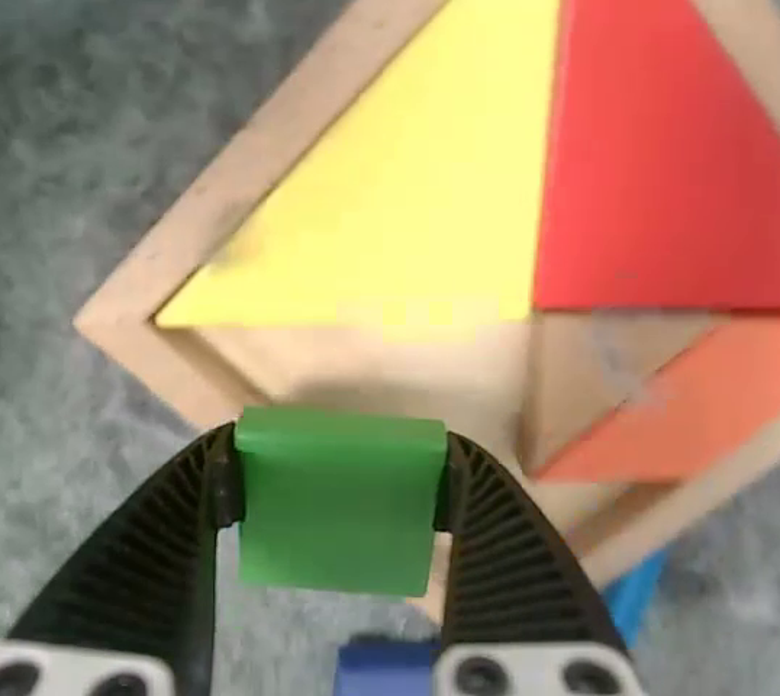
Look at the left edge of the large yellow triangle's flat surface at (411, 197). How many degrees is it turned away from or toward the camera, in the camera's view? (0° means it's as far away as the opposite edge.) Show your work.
Normal (right, down, forward): [0.08, 0.30, -0.95]
Result: 6 degrees toward
